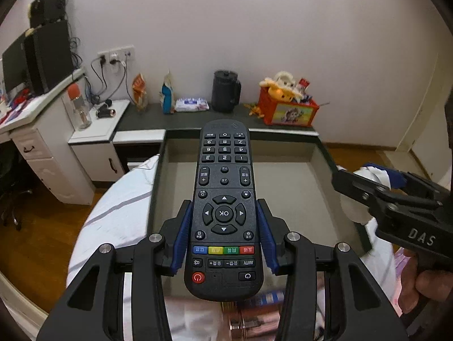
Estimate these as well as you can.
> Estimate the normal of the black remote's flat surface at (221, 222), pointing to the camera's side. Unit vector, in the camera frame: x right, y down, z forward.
(-0.01, -0.61, -0.79)
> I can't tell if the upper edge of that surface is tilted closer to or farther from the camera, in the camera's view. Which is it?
farther
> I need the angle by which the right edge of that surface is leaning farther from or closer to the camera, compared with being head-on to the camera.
2 degrees closer
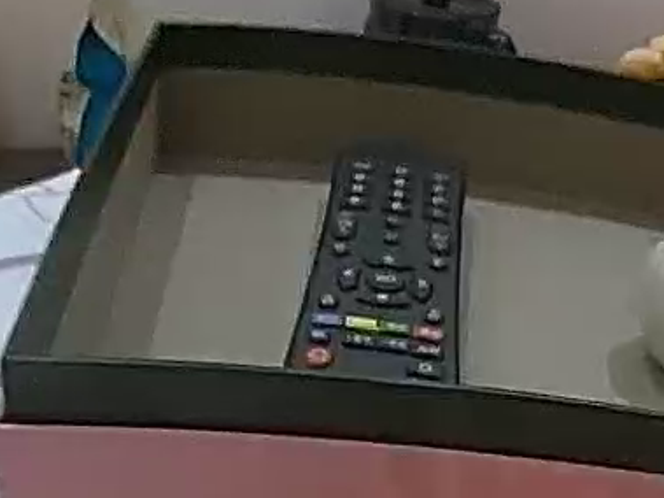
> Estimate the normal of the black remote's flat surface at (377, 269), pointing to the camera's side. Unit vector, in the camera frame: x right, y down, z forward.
(0.09, -0.86, -0.51)
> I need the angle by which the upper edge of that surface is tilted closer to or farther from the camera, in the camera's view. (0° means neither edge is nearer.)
58 degrees farther
